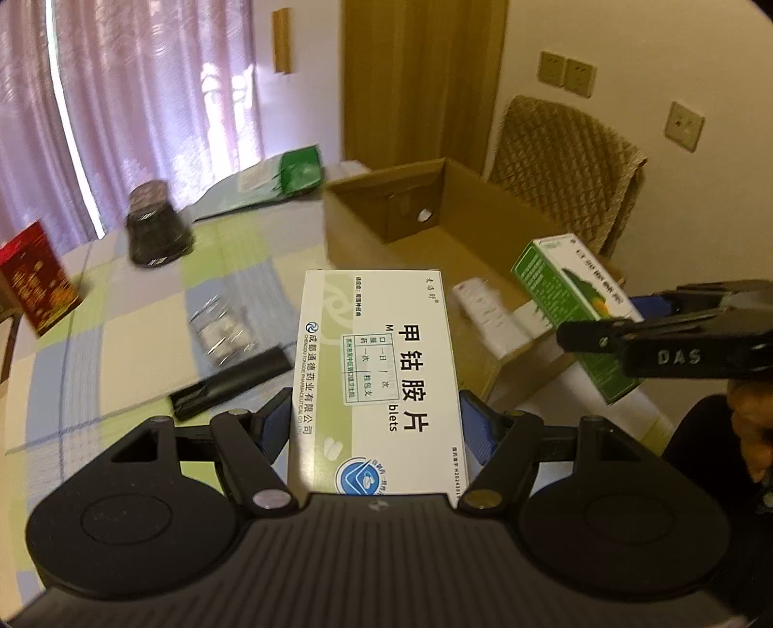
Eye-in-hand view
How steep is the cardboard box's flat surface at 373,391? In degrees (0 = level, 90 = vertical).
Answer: 10 degrees.
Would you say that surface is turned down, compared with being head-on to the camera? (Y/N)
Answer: N
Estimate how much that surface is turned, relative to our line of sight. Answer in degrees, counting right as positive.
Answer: 2
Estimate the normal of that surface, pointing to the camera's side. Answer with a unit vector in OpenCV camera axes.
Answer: x=0.06, y=-0.56, z=-0.83
